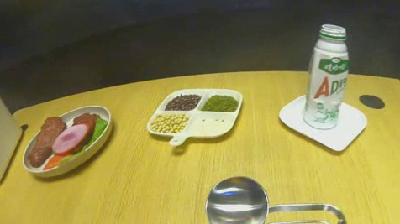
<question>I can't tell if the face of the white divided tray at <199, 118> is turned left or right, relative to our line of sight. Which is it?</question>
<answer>left</answer>
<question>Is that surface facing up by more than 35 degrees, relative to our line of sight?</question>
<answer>yes</answer>
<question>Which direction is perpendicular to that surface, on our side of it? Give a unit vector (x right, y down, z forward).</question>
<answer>[-0.10, -0.84, -0.53]</answer>
